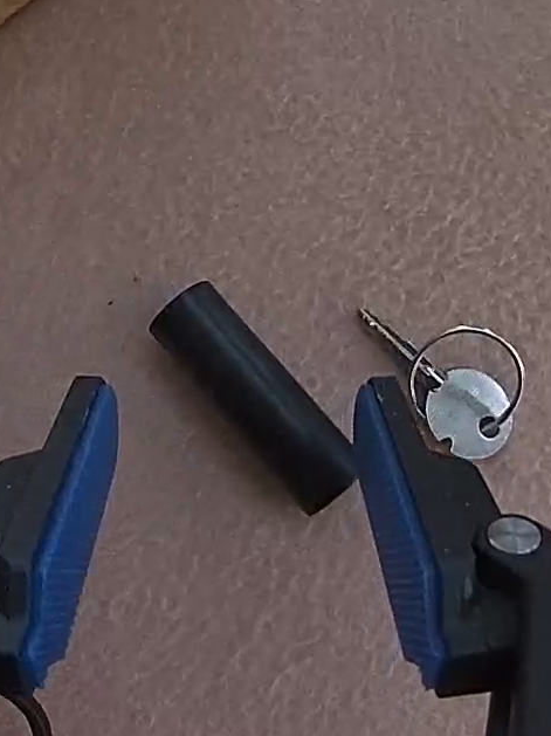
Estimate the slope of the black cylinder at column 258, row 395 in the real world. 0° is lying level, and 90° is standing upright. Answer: 1 degree
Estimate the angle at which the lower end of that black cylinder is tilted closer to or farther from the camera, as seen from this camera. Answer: 5 degrees closer
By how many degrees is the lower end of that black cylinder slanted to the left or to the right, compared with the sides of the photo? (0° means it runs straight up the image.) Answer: 39 degrees right
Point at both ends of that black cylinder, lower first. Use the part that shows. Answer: column 339, row 495 and column 179, row 294
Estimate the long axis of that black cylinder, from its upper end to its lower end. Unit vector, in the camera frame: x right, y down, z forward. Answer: x=0.62, y=0.78, z=-0.09
